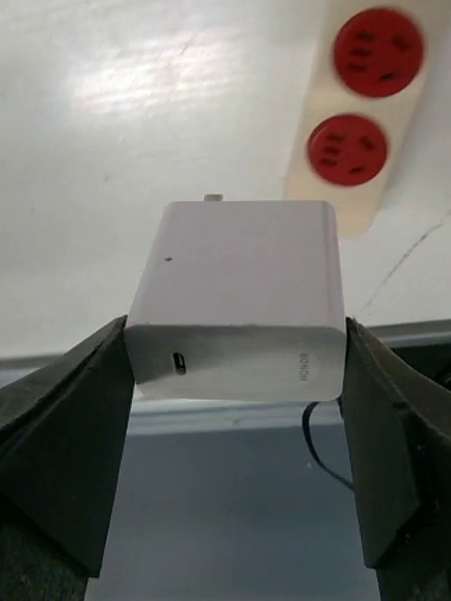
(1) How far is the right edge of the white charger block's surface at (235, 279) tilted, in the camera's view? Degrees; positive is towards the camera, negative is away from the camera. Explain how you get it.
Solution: Normal (right, down, forward): (-0.07, -0.75, -0.66)
Result: 5
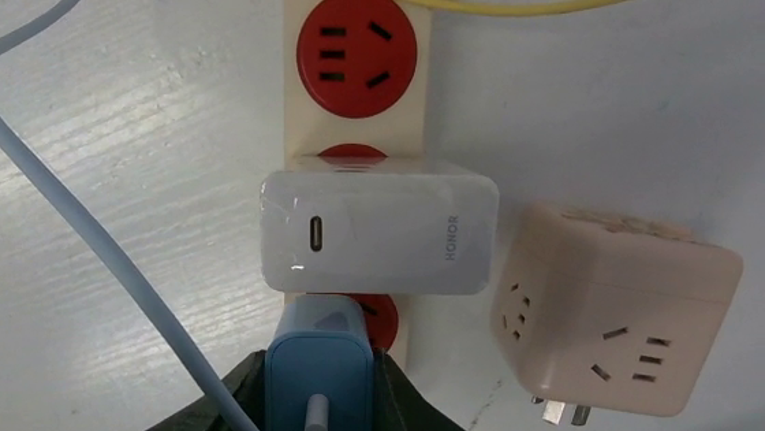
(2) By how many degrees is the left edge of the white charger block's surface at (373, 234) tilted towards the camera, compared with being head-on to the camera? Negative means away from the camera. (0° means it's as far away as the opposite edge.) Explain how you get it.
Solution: Normal (right, down, forward): (0.07, 0.15, -0.99)
Result: 3
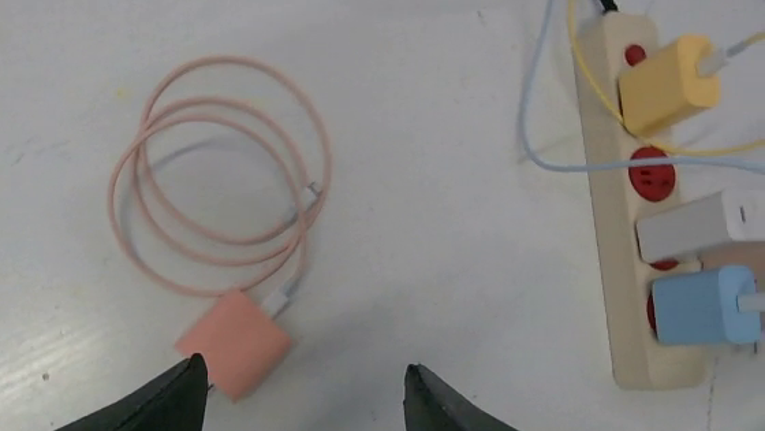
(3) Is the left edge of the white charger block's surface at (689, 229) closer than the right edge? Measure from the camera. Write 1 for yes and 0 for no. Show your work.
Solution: Normal (right, down, forward): (-0.93, 0.02, -0.36)
Result: 0
